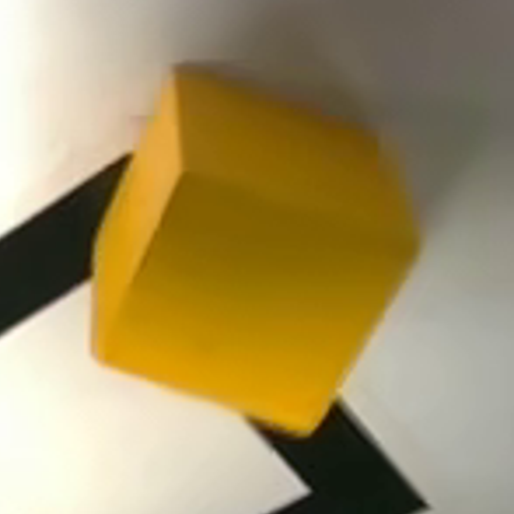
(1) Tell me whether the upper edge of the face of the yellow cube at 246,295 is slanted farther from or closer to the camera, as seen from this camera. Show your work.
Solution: Normal (right, down, forward): x=0.08, y=0.53, z=-0.84
Result: Closer to the camera.
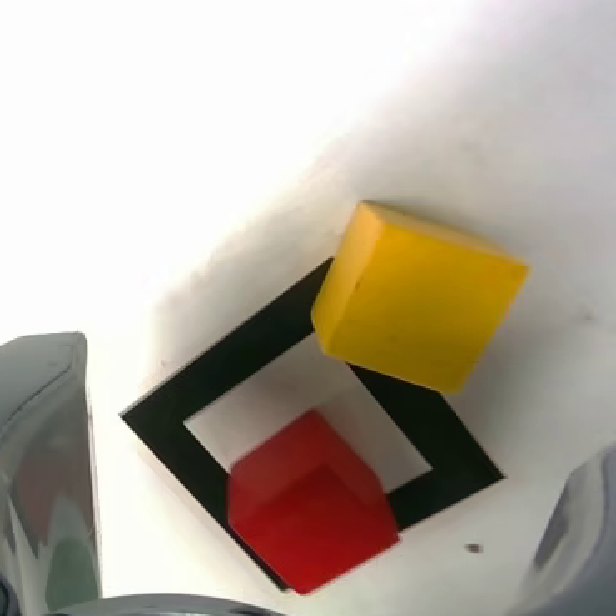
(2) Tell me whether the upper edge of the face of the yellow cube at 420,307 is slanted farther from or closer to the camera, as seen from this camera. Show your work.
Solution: Normal (right, down, forward): x=0.09, y=0.30, z=-0.95
Result: Closer to the camera.
